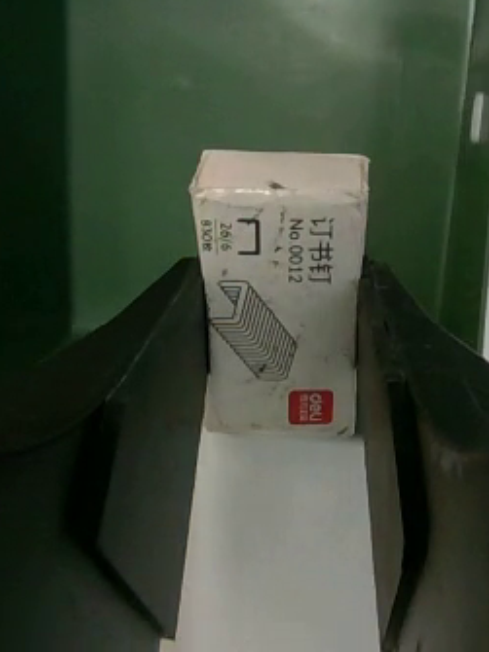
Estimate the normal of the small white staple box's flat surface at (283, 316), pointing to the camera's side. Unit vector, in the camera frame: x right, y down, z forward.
x=-0.09, y=0.58, z=-0.81
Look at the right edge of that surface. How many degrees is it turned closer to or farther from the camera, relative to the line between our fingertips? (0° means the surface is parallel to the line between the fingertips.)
Closer to the camera by 1 degree.
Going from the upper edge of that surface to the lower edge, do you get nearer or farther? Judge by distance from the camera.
Farther.
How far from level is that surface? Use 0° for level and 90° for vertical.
18 degrees.
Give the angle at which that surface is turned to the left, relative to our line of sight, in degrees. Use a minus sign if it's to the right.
3
